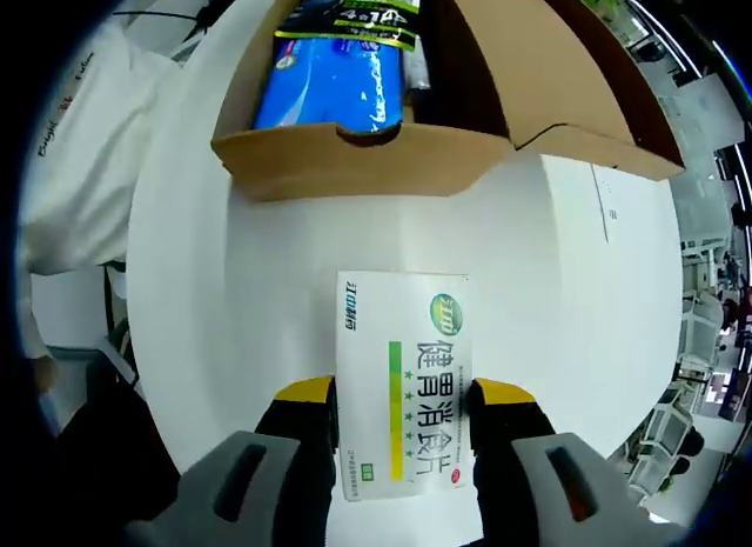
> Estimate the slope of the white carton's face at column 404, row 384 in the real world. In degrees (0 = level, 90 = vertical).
12 degrees
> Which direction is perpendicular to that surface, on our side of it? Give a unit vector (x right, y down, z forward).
(0.07, -0.24, -0.97)
